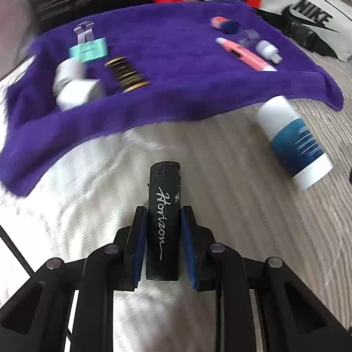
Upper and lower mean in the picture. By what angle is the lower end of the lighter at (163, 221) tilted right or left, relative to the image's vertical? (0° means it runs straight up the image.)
Left by 2°
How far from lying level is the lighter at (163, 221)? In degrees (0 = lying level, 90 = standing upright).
3°
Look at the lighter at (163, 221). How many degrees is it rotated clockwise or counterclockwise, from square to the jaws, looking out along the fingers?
Clockwise by 2°
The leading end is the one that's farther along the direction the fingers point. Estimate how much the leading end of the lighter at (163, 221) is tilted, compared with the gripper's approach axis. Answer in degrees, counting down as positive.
-52
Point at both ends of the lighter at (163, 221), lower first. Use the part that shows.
(161, 281) and (165, 161)
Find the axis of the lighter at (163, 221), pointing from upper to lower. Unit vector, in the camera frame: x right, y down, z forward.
[0.00, 0.95, -0.32]
